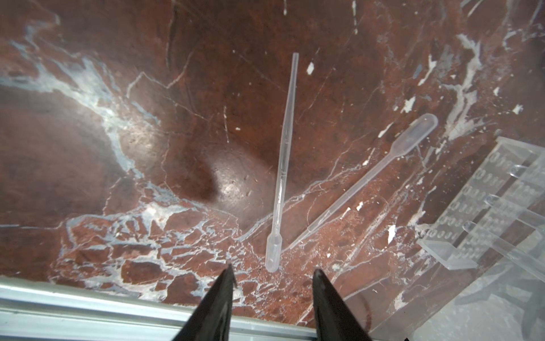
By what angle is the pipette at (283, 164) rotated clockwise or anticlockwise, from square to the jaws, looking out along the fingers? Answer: clockwise by 4 degrees
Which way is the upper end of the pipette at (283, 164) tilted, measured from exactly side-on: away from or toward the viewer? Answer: toward the viewer
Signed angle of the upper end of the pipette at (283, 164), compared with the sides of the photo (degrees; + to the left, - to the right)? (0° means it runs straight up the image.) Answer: -6
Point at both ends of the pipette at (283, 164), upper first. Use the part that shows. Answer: (296, 52) and (271, 272)
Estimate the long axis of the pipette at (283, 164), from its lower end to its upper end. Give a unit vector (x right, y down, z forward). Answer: [0.08, -0.88, -0.46]
